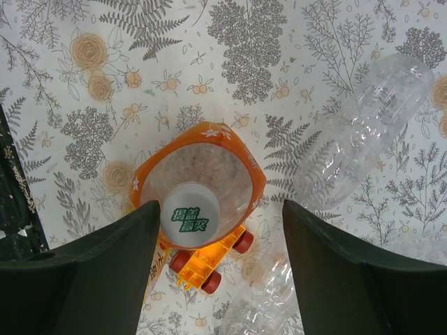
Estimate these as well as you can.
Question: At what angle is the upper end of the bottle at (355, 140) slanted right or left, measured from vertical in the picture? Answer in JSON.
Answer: {"direction": "right", "degrees": 39}

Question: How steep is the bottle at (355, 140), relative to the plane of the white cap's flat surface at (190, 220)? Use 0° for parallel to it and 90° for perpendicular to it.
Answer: 2 deg.

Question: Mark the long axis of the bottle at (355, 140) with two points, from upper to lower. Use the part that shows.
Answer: (418, 60) and (302, 205)

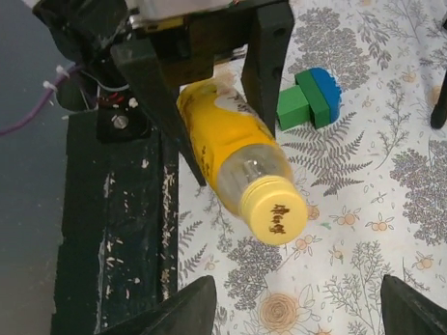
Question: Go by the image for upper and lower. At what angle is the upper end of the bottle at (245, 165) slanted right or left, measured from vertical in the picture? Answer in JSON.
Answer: {"direction": "left", "degrees": 30}

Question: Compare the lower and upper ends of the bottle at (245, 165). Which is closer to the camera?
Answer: The lower end.

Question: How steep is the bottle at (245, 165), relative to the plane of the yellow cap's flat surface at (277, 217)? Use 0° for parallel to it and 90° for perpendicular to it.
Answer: 72 deg.

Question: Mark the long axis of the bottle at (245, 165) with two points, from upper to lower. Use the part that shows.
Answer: (195, 81) and (290, 241)

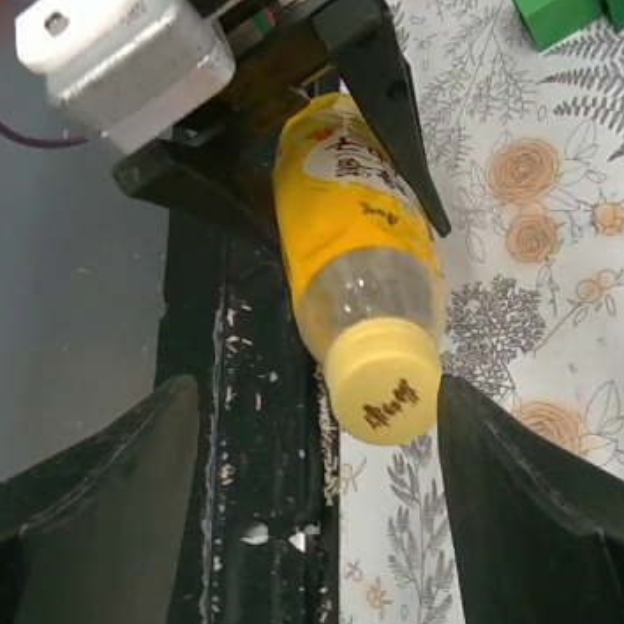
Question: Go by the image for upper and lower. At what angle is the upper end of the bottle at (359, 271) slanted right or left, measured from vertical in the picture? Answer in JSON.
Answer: {"direction": "left", "degrees": 15}

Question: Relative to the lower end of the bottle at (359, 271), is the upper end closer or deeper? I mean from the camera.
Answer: Deeper.

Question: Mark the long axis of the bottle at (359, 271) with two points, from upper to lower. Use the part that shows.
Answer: (313, 98) and (405, 442)

